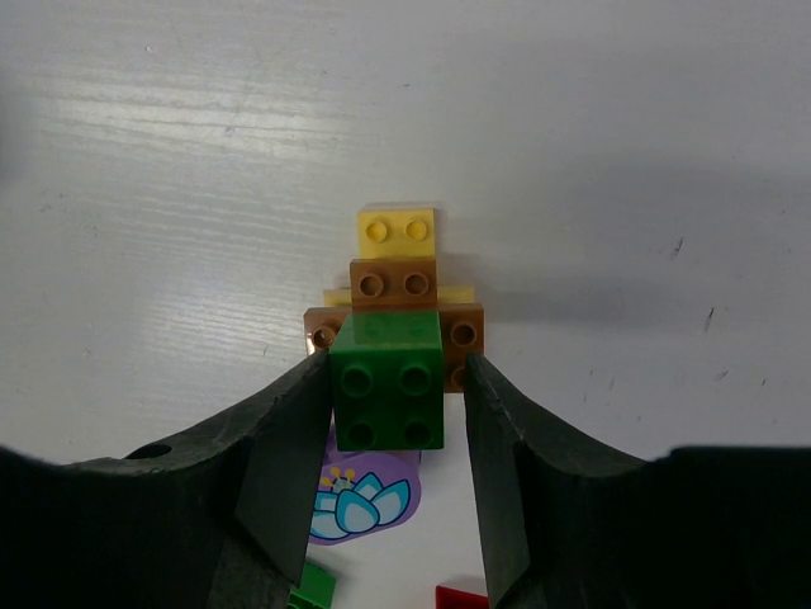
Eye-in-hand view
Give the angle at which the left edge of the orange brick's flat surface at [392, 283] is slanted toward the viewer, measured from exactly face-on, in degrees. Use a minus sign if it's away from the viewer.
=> -6
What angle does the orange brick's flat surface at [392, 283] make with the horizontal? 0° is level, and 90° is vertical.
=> 3°
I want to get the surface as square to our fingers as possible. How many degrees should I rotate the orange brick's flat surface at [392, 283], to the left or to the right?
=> Turn it 3° right
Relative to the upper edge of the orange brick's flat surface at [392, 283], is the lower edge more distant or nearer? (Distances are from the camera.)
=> More distant
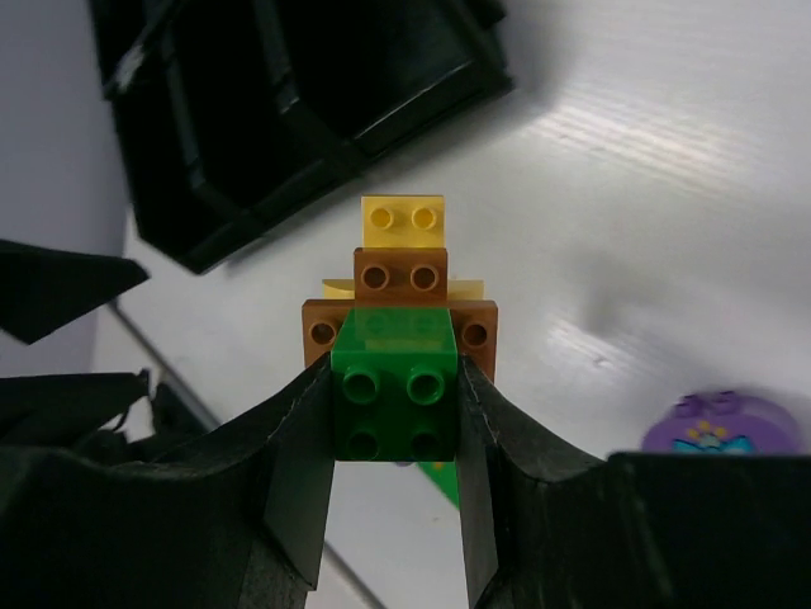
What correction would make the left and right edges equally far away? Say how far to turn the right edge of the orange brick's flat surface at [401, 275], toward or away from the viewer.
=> Turn it 2° away from the viewer
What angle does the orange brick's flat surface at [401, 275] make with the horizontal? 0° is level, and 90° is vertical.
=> 38°
